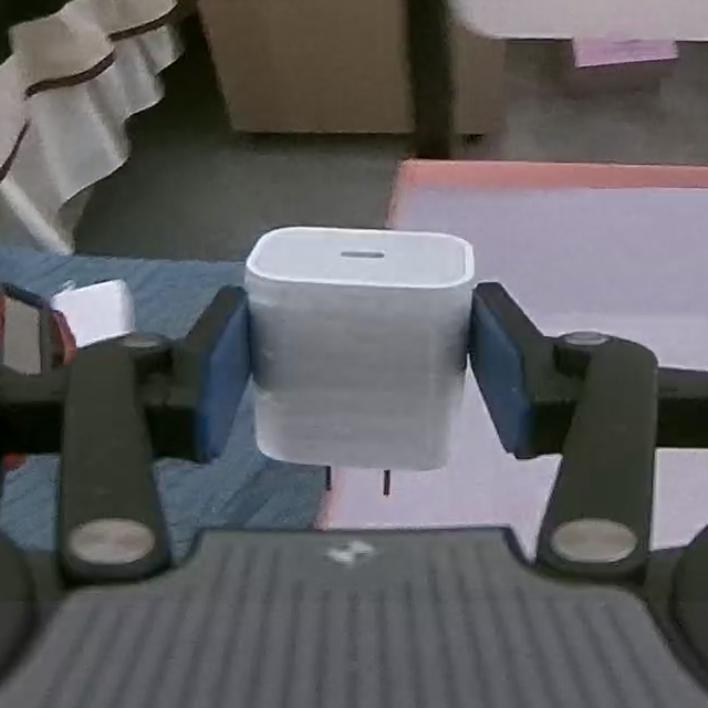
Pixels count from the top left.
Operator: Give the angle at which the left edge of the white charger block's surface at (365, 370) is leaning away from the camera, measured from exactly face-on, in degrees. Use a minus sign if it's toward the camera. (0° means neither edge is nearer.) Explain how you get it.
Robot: Normal (right, down, forward): (-0.09, 0.61, -0.78)
Result: 6
